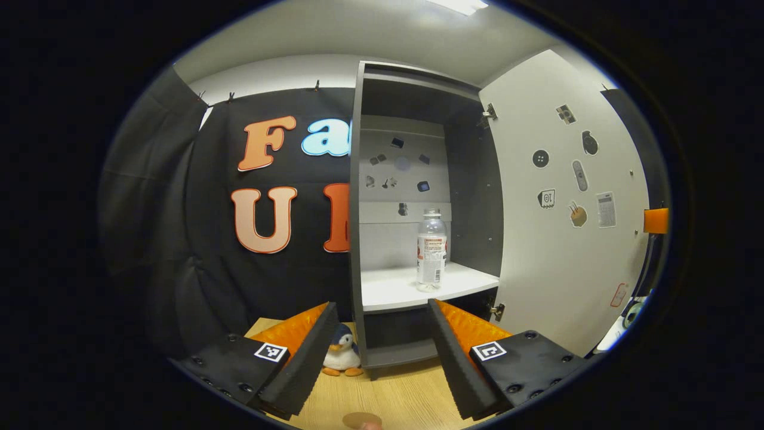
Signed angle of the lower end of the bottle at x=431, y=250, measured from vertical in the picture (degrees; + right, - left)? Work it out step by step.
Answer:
Ends: lower x=428, y=292; upper x=432, y=208
Result: -2
